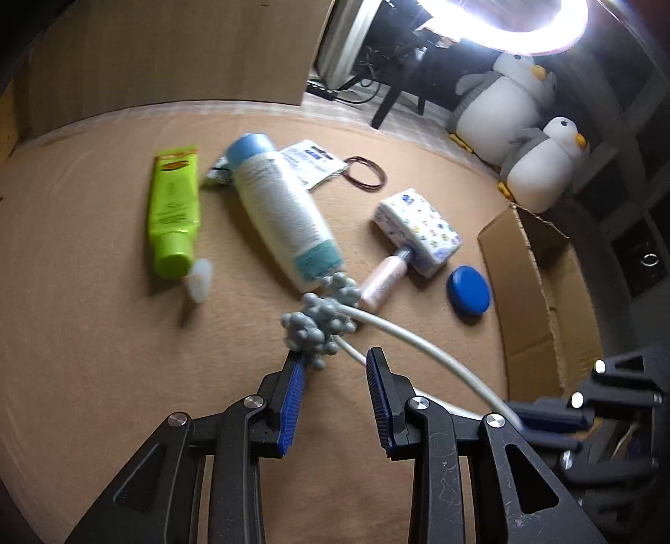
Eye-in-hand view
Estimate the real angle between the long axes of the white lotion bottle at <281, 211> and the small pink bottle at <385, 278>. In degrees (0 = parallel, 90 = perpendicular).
73 degrees
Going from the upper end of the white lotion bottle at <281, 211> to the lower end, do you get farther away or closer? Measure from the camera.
closer
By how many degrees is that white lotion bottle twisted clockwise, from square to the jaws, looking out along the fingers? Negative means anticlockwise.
-32
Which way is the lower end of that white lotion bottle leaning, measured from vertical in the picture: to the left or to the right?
right
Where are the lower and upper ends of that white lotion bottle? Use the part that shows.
<324, 285> and <240, 137>
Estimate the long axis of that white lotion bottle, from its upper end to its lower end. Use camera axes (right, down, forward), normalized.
[0.50, 0.85, -0.14]
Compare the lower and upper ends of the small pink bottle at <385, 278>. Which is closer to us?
the lower end
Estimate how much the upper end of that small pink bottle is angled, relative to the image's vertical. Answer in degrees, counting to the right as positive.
37
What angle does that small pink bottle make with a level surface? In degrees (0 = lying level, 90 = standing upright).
1 degree
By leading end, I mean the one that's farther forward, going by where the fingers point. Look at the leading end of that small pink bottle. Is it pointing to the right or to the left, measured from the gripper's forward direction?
right
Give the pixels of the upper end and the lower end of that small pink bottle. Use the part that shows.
<407, 247> and <361, 309>
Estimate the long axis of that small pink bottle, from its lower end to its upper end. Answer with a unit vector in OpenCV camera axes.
[0.58, -0.60, 0.56]
